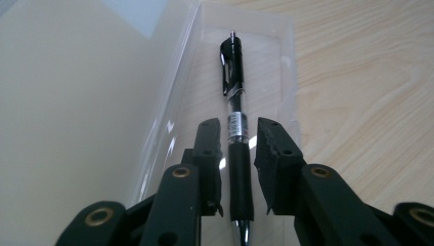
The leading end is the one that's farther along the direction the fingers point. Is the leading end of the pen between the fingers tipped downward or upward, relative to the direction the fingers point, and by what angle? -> 43° up.
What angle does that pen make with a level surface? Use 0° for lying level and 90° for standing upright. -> 1°.
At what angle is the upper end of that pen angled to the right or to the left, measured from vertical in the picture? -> 4° left.
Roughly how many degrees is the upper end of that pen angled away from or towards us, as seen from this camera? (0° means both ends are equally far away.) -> 32° away.
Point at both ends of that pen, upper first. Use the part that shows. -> <230, 31> and <244, 245>
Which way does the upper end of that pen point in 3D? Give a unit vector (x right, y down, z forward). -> x=-0.01, y=-0.87, z=0.49
